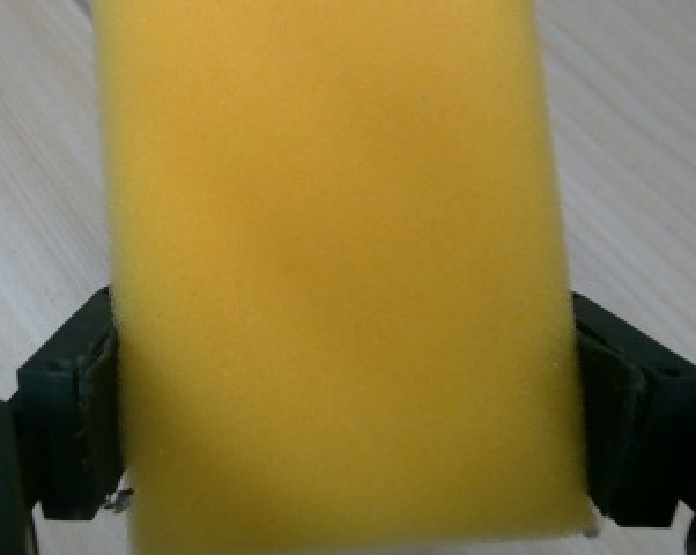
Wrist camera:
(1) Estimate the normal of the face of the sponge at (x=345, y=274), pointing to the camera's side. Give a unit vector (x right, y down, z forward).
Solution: (0.13, -0.03, -0.99)
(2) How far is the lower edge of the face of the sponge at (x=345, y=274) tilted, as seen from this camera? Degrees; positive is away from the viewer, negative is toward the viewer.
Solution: -2
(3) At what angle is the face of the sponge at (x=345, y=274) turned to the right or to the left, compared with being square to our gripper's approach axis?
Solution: 0 degrees
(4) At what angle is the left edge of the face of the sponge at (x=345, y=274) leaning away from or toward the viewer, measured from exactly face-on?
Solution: Toward by 7 degrees
